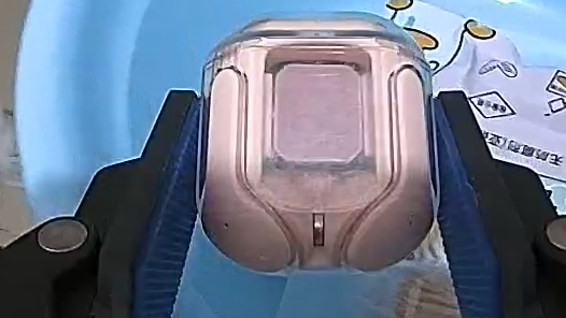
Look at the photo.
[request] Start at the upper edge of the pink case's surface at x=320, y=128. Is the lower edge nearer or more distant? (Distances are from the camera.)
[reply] Nearer.
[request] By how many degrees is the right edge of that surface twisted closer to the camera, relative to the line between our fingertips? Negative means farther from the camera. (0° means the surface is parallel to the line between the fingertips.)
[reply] 1
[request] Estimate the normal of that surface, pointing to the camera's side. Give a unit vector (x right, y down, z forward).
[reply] (-0.05, -0.31, -0.95)
